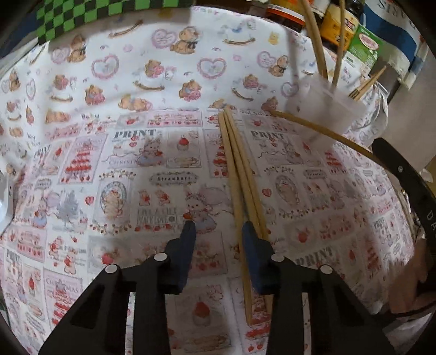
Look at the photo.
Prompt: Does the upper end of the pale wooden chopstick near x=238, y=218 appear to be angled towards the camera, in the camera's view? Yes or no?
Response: no

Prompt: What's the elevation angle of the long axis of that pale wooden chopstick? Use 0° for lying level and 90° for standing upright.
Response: 1 deg

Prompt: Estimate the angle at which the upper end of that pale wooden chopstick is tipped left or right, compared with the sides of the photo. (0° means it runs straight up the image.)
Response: left by 7 deg

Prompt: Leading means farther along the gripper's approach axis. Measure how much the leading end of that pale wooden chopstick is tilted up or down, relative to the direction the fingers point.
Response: up by 43 deg

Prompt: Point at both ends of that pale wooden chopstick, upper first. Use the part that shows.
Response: x=222, y=112 and x=250, y=324

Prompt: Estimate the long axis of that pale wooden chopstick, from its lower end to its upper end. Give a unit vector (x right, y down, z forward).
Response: (-0.08, -0.83, 0.55)

